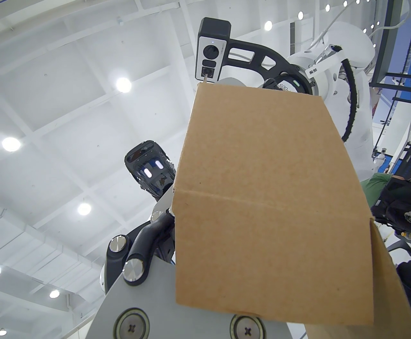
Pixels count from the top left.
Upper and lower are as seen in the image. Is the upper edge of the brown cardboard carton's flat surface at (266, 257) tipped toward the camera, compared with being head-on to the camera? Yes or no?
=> yes
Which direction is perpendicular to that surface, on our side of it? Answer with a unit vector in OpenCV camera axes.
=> (0.01, 0.08, -1.00)
